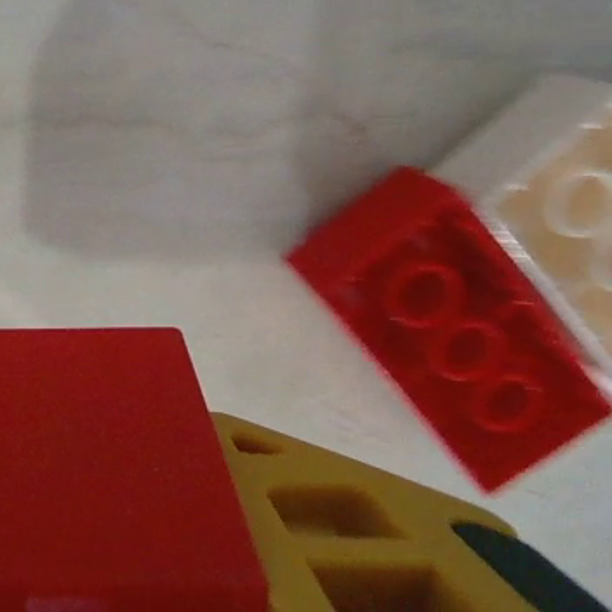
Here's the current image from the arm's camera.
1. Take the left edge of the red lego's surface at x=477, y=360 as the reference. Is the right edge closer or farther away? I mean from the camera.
Farther away
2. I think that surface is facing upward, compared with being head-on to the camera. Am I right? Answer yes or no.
No
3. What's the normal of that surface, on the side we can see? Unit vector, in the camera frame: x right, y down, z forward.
(0.37, 0.40, -0.84)
